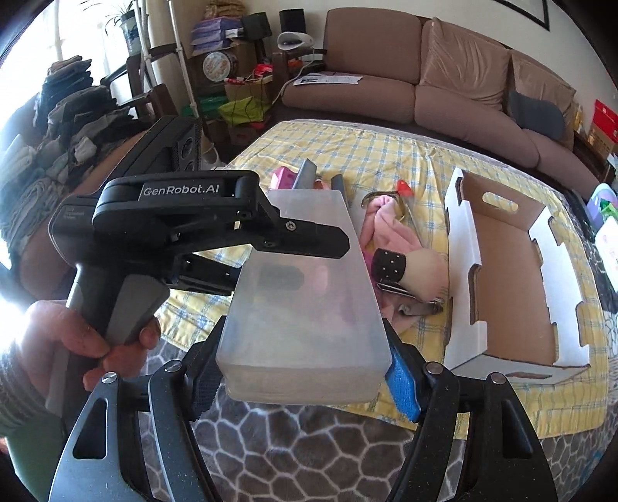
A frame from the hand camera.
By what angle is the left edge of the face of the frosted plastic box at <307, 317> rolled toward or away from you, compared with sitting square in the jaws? toward me by 1 degree
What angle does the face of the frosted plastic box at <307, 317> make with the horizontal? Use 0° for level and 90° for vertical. 18 degrees
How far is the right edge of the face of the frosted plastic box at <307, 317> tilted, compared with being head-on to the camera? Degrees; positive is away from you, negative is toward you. 3
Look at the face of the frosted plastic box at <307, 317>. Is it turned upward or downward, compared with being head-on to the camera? upward
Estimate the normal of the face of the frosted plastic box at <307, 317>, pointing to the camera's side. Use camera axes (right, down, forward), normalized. x=0.04, y=-0.83, z=-0.55
